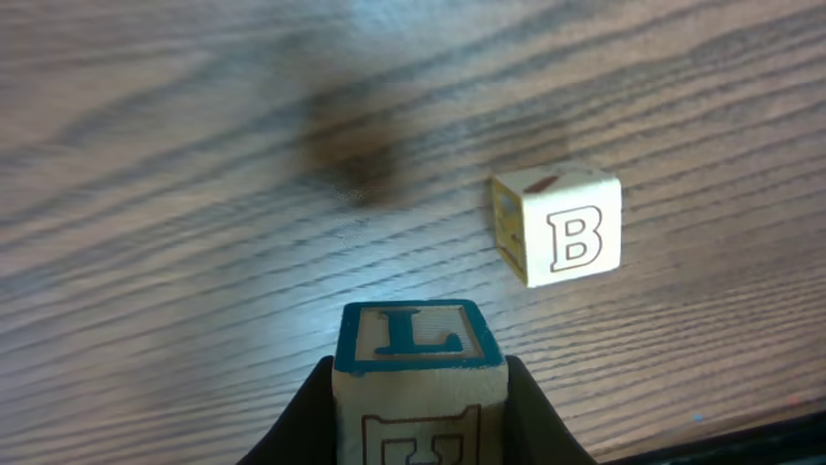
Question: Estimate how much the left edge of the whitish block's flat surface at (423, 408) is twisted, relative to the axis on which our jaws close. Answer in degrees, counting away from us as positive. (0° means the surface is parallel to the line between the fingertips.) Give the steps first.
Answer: Normal (right, down, forward): x=0.07, y=0.18, z=-0.98
Line between the fingertips: x=1.00, y=0.01, z=0.00
Result: -4

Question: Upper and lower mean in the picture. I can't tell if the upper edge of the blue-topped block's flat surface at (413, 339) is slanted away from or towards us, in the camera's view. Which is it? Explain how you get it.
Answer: Normal (right, down, forward): x=-0.02, y=-0.97, z=-0.24
Result: Away from us

